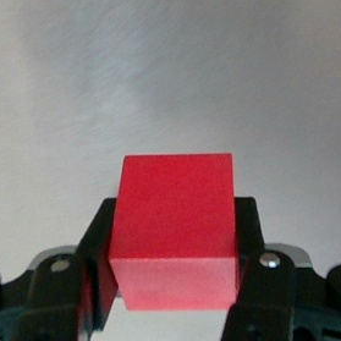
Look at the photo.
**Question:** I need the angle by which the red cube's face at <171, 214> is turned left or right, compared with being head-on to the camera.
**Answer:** left by 6 degrees

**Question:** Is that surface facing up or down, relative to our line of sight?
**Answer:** up

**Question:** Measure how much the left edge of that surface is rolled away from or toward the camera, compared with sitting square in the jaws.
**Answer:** away by 2 degrees

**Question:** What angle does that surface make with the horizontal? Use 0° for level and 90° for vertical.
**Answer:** 89 degrees

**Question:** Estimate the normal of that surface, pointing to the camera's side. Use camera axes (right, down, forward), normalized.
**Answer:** [-0.09, -0.65, -0.76]

